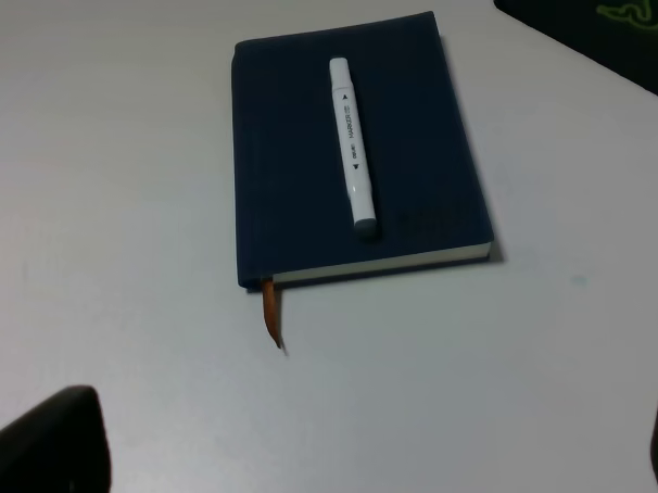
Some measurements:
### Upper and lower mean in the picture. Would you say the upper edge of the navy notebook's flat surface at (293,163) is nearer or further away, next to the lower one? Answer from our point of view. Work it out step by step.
Normal (right, down, forward): x=-0.10, y=-0.56, z=-0.83
Result: further away

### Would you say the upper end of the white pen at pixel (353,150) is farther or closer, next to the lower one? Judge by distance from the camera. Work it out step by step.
Ends: upper (337,57); lower (367,238)
Axis, lower to upper (right, down, forward): x=-0.10, y=-0.81, z=0.58
Result: farther

